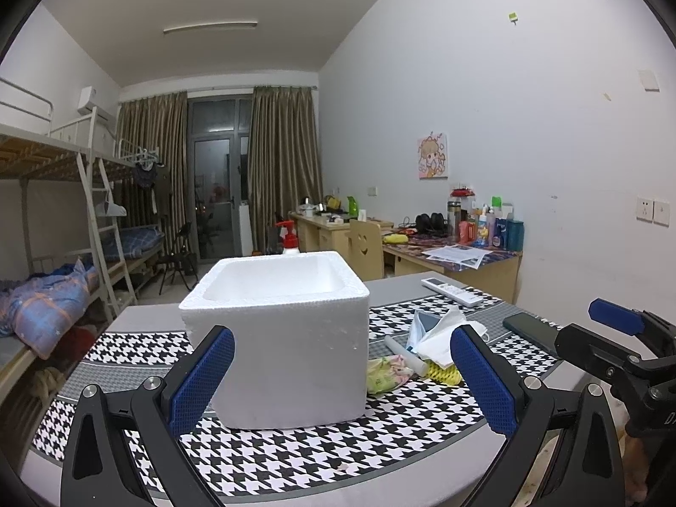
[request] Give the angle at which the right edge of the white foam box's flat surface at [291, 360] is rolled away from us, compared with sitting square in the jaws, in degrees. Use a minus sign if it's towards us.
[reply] 10
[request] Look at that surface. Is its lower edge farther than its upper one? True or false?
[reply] true
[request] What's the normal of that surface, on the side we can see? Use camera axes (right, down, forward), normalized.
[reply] (0.16, 0.22, -0.96)
